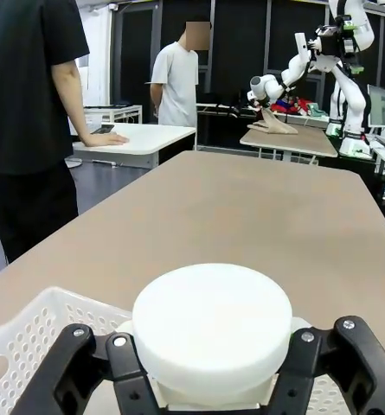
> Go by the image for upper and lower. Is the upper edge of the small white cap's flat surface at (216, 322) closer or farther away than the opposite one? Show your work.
Normal (right, down, forward): (-0.06, -0.91, -0.41)
Result: Farther away
